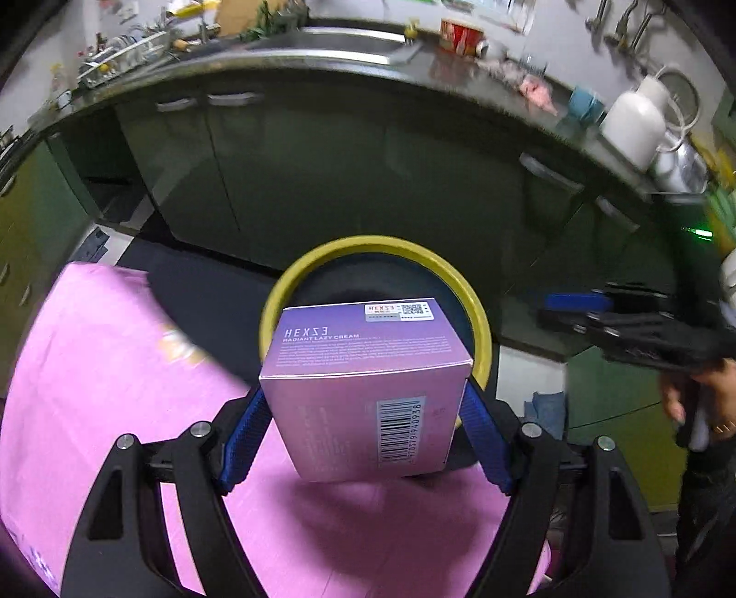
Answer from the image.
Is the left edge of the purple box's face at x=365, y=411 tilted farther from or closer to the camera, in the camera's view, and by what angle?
closer by 5°

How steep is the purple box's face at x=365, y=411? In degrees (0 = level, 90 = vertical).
53°

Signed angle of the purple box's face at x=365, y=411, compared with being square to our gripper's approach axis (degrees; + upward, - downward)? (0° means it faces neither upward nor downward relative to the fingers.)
-11

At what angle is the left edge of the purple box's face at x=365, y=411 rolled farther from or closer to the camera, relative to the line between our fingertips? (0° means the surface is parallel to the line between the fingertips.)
closer by 2°

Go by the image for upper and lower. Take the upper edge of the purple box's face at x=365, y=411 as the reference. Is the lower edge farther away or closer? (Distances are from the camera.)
farther away

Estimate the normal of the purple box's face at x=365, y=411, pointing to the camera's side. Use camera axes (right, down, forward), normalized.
[0.06, 0.43, -0.90]

